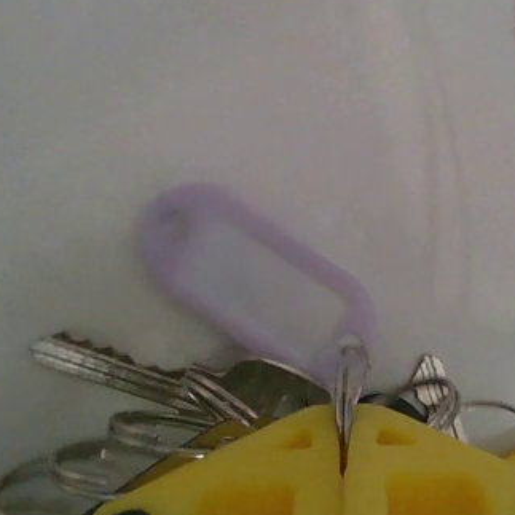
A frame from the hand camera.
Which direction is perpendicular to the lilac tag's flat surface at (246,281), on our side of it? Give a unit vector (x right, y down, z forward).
x=0.23, y=-0.04, z=-0.97

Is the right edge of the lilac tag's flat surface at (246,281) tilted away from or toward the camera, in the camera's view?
Away from the camera.

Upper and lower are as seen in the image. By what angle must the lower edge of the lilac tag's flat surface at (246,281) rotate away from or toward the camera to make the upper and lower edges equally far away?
0 degrees.

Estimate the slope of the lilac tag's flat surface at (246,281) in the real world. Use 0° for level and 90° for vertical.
0 degrees.

